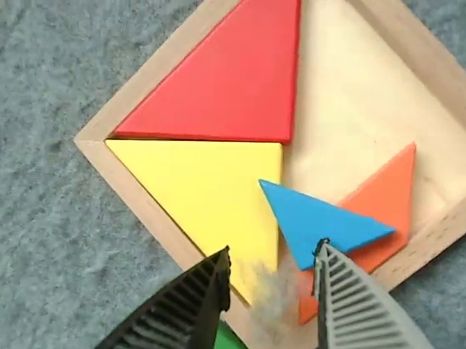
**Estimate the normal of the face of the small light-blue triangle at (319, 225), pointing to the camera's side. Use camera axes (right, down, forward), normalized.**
[-0.18, -0.07, -0.98]

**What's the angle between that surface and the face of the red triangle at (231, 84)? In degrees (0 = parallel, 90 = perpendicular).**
3 deg.

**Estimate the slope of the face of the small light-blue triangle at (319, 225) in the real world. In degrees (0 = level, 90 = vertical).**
4 deg.

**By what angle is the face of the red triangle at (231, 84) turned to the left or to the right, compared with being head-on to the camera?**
To the left by 13 deg.

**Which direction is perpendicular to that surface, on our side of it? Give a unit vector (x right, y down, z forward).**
[-0.21, -0.02, -0.98]

